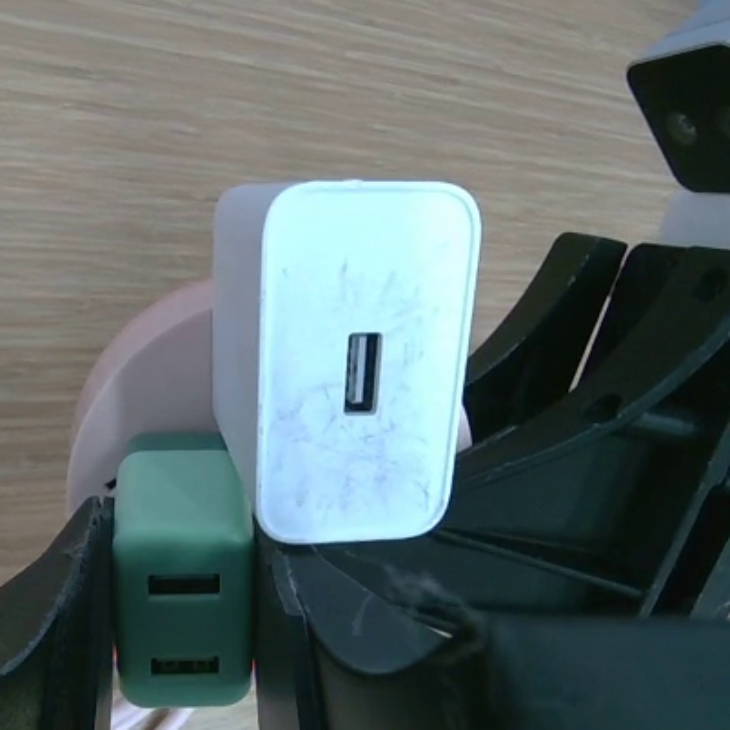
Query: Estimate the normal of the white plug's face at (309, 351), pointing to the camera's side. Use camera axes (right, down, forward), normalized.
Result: (0.25, 0.24, -0.94)
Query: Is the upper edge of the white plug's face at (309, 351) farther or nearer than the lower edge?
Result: Nearer
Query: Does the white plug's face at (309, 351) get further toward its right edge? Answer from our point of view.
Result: Yes
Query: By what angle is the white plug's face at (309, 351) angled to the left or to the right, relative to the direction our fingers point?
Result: 2 deg right
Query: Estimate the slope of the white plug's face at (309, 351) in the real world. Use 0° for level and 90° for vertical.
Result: 36 deg
